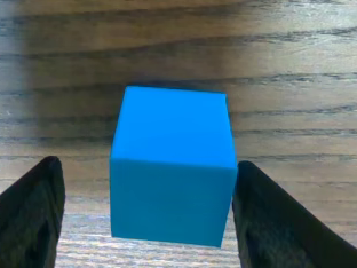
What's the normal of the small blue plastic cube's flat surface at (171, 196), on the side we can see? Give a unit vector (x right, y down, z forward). (-0.03, 0.59, -0.80)
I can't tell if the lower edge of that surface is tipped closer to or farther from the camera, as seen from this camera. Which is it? Farther from the camera
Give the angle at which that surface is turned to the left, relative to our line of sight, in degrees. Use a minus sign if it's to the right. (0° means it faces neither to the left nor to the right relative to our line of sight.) 4
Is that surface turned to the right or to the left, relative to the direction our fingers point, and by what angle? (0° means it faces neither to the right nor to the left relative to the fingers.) To the left by 2°
